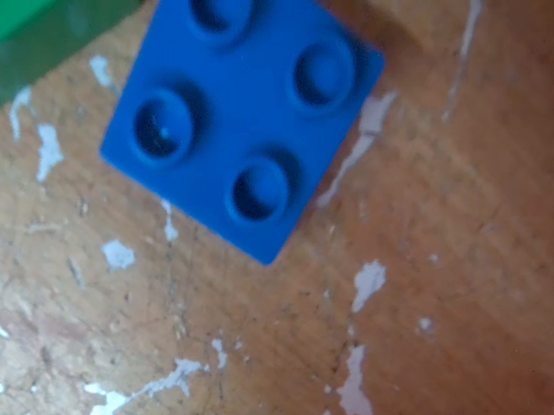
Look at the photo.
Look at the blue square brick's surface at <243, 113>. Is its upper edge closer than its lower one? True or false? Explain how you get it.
Normal (right, down, forward): x=0.15, y=-0.12, z=-0.98
Result: false
